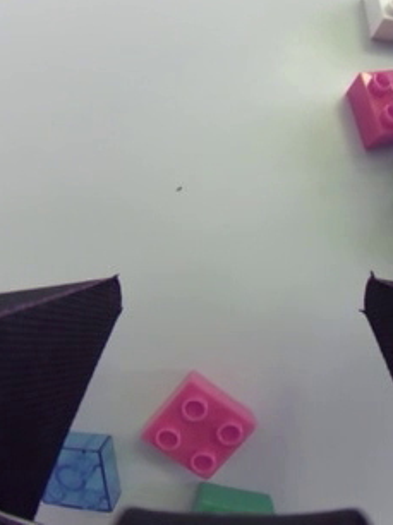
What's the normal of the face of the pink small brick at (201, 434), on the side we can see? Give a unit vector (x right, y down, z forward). [0.00, -0.09, -1.00]
